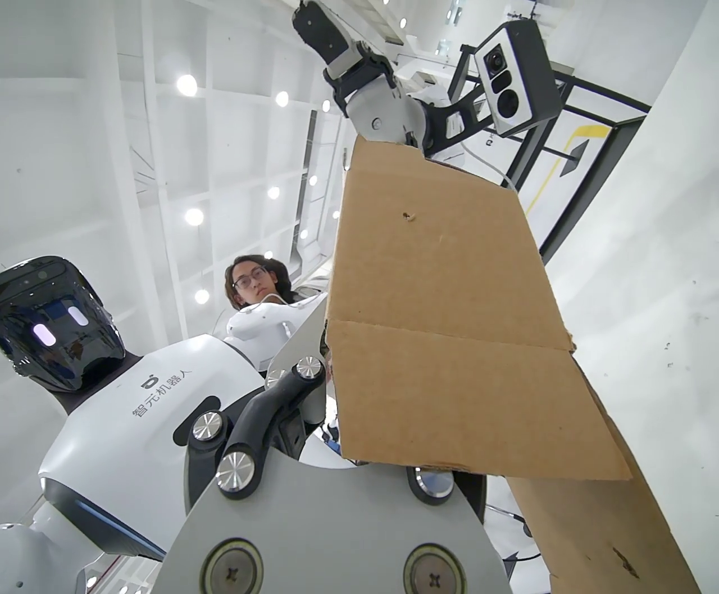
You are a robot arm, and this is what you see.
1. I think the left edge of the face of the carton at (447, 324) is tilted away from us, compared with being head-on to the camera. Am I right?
No
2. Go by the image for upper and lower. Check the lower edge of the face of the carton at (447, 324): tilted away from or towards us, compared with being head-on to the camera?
Towards
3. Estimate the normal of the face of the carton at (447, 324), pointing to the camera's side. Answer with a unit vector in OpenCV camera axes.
x=0.11, y=-0.60, z=-0.80
